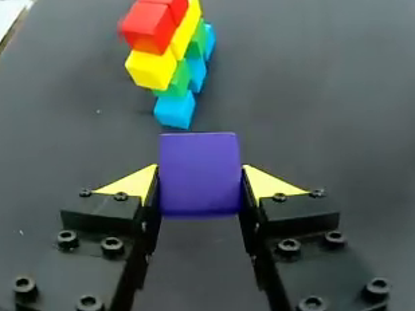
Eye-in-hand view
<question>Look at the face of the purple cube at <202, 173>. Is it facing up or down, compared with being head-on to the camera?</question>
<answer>Up.</answer>
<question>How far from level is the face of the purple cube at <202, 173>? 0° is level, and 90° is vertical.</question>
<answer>11 degrees.</answer>
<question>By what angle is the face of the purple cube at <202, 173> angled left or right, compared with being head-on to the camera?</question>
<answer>2 degrees right.</answer>
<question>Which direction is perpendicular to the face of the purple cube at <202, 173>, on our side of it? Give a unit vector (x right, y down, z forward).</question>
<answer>x=0.05, y=-0.38, z=-0.92</answer>
